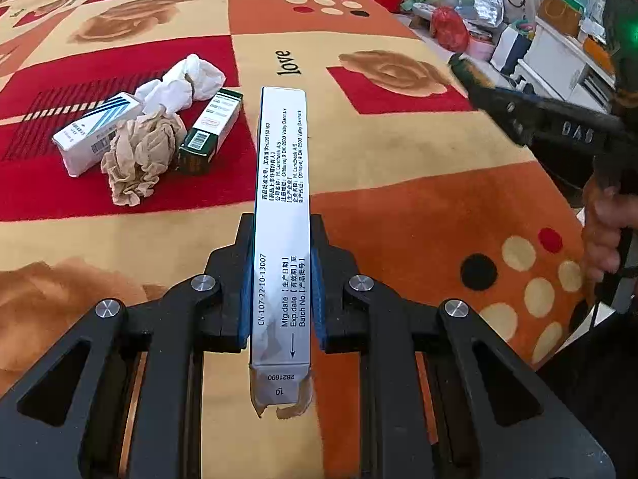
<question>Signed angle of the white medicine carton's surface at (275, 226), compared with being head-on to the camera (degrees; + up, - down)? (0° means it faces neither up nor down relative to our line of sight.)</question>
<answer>18</answer>
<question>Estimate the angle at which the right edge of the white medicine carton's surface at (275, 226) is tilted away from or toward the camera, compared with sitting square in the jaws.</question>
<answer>away from the camera by 9 degrees</answer>
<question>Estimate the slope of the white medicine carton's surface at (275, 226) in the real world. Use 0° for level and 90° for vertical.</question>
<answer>14 degrees</answer>
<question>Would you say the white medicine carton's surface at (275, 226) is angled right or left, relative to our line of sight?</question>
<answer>right</answer>
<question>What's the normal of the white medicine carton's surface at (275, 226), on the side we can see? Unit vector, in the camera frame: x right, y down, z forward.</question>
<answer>x=0.28, y=-0.27, z=-0.92</answer>
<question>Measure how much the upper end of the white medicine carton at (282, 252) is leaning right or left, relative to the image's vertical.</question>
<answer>right by 2 degrees</answer>
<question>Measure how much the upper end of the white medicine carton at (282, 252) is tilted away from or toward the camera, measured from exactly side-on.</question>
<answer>away from the camera by 18 degrees</answer>
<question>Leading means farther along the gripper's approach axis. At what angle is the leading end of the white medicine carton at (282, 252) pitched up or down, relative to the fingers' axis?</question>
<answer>up by 42 degrees</answer>
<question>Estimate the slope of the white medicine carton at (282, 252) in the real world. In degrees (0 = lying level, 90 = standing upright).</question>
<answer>14 degrees</answer>
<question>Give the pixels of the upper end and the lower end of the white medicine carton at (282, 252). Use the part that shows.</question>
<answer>(286, 87) and (277, 413)</answer>
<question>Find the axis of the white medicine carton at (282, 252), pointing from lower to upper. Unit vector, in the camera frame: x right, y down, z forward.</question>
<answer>x=-0.02, y=-0.96, z=0.27</answer>
